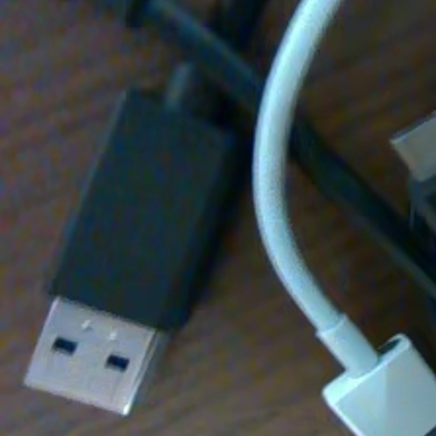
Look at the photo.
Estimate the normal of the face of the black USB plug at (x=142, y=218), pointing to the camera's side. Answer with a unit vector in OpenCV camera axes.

x=-0.27, y=0.16, z=-0.95

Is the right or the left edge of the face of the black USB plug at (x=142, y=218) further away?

The left edge.

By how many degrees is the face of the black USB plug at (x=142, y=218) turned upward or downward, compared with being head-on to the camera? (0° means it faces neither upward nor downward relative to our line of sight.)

Downward by 10 deg.

